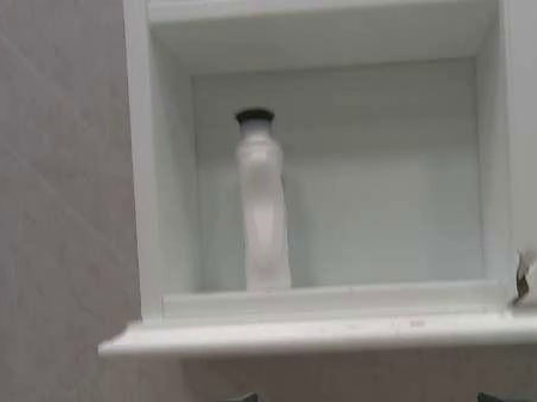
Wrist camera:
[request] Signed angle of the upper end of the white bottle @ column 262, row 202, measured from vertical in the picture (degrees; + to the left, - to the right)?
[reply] 4
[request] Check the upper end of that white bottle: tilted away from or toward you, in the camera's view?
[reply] away
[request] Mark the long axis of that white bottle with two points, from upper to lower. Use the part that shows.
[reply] column 255, row 109 and column 269, row 289
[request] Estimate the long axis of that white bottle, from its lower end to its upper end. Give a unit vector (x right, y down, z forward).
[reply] [-0.06, -0.95, 0.30]
